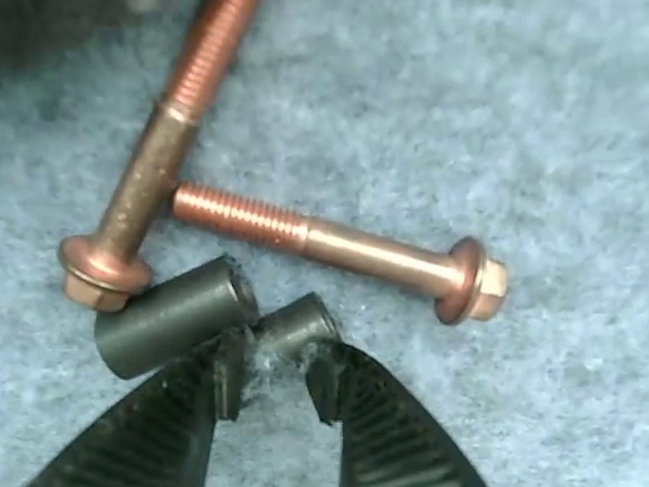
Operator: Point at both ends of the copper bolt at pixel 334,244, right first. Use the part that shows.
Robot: 505,294 and 173,197
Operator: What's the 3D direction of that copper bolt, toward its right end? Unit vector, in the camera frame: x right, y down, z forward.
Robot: x=0.94, y=0.28, z=0.18
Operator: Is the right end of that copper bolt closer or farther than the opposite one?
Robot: Farther.
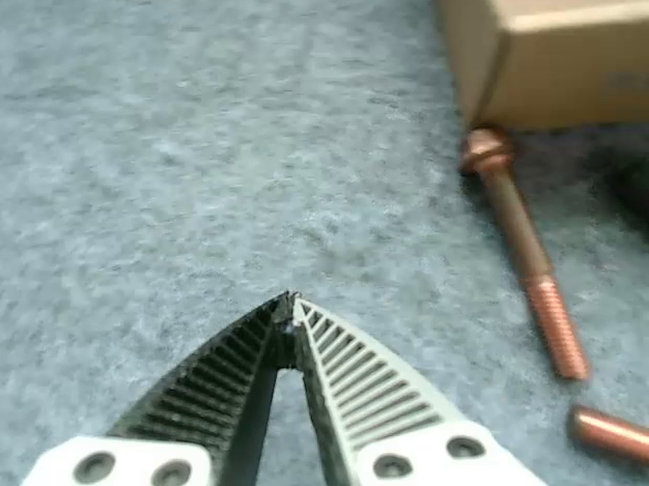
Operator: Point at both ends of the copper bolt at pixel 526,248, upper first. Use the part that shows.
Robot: 479,127 and 577,380
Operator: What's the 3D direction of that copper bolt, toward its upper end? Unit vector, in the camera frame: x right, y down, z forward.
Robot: x=-0.29, y=-0.94, z=0.17
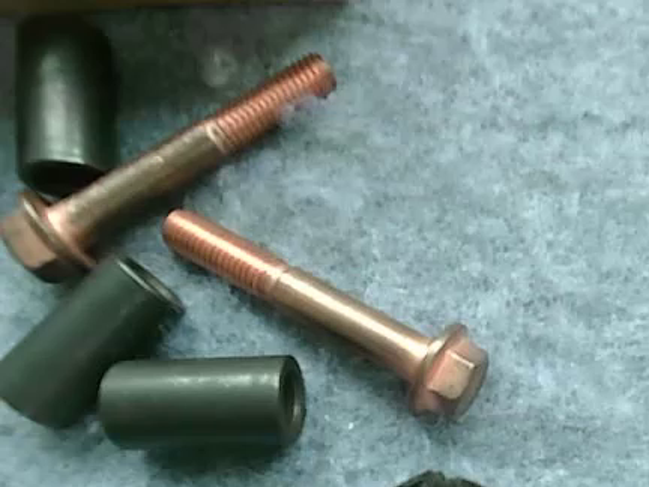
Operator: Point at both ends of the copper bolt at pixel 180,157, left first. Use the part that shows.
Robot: 16,258 and 329,67
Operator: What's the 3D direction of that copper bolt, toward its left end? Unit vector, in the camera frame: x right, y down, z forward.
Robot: x=-0.82, y=0.57, z=-0.12
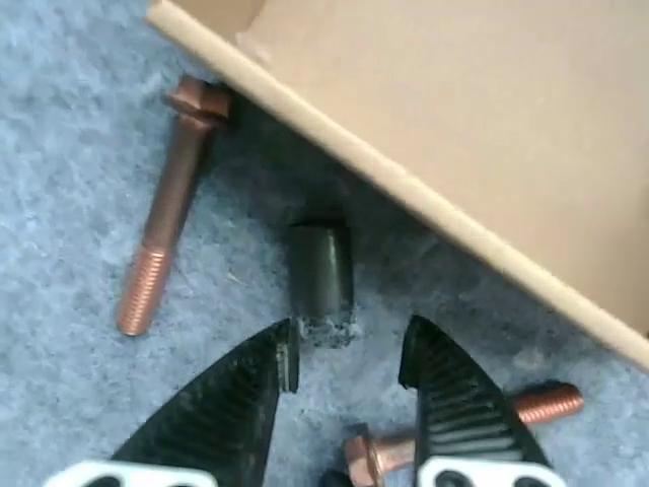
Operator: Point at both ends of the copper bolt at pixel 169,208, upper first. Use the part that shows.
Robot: 206,82 and 132,335
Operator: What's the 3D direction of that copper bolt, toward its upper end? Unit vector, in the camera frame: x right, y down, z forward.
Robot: x=0.35, y=-0.90, z=-0.24
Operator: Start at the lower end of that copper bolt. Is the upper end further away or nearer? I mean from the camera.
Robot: Nearer.
